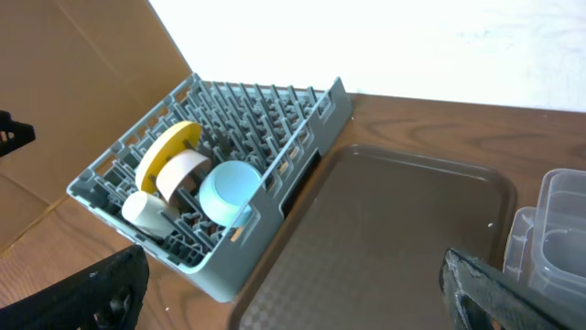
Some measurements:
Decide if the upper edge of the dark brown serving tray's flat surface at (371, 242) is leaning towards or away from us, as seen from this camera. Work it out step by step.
Normal (right, down, forward): [-0.32, -0.65, -0.69]
Result: away

